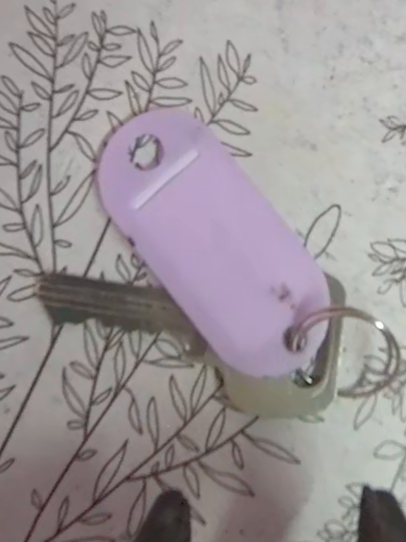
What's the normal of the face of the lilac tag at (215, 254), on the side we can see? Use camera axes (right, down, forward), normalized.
(-0.02, -0.05, -1.00)
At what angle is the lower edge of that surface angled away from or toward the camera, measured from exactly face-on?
4° toward.
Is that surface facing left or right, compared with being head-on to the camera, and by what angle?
0°.
